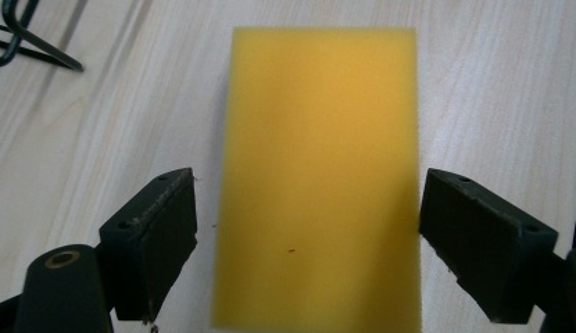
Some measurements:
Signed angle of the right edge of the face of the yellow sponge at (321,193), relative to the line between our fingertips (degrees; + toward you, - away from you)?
3
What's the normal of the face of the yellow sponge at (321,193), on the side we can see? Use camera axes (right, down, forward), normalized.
x=-0.03, y=-0.14, z=-0.99
